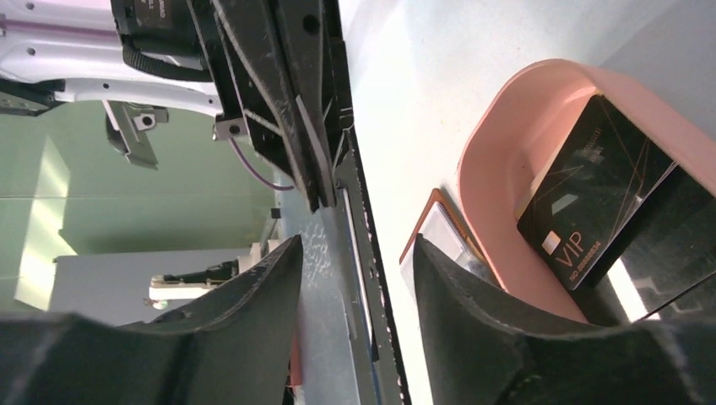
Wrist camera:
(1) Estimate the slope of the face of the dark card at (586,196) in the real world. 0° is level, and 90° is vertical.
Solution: 7 deg.
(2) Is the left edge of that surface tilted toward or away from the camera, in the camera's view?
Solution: Away from the camera.
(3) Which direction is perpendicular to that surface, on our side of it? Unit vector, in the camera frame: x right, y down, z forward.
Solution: [-0.95, -0.08, -0.31]
